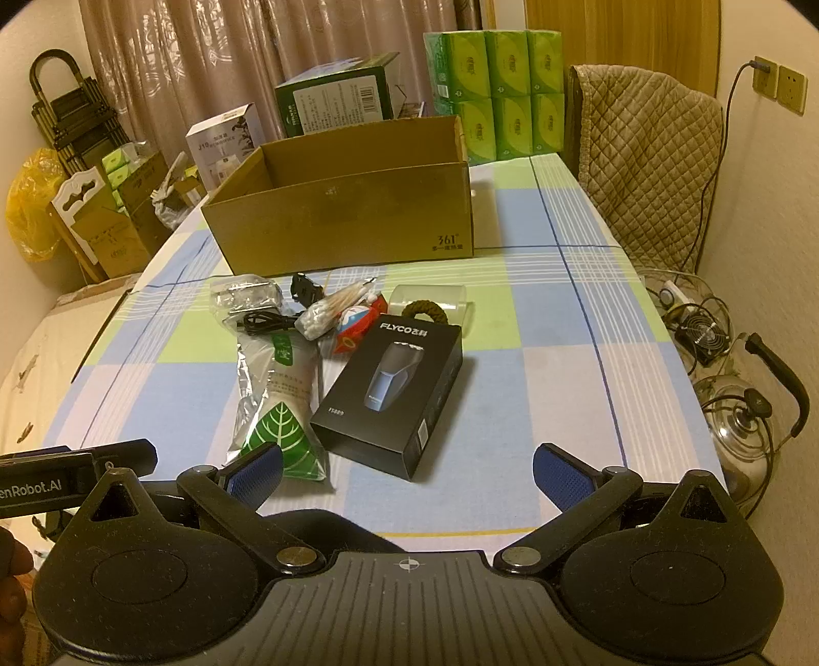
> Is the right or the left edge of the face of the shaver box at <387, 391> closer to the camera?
The right edge
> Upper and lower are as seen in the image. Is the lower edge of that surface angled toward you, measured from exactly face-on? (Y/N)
Y
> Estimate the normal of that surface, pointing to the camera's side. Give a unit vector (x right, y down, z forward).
x=-0.12, y=-0.70, z=-0.70
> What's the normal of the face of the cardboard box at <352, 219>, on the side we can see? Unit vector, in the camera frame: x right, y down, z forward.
x=-0.05, y=0.74, z=-0.67
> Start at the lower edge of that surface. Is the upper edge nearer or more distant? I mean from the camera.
Nearer
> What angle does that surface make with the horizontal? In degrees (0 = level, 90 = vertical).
88 degrees
